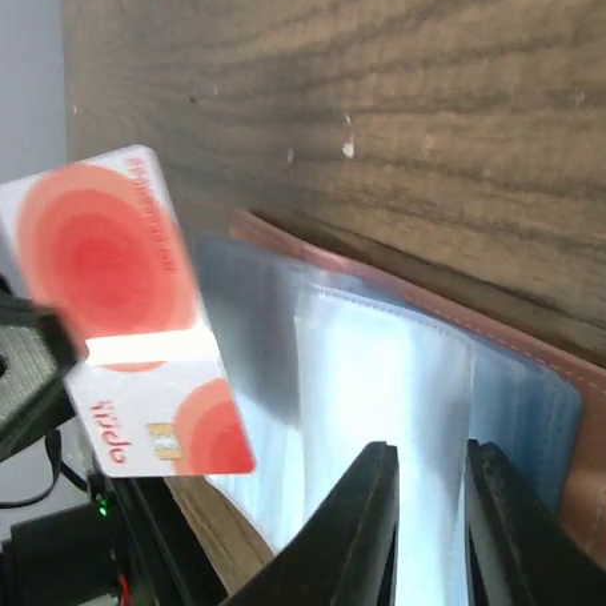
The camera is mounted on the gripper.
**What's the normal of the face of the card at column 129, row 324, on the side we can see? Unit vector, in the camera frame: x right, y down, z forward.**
[-0.45, 0.30, -0.84]

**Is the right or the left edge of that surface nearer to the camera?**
right

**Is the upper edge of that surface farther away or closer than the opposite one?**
closer

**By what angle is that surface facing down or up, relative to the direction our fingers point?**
9 degrees up

